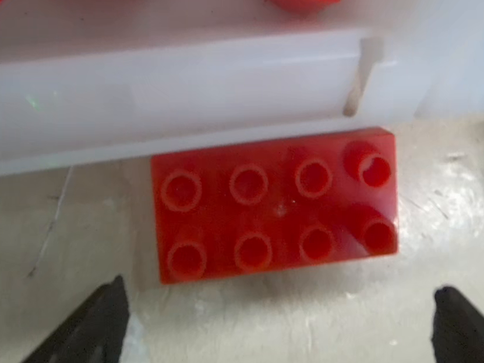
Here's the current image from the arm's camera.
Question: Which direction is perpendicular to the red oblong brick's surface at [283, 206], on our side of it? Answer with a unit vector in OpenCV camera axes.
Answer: x=0.01, y=0.18, z=-0.98

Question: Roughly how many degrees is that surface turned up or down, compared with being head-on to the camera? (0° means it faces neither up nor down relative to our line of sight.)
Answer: down by 14°

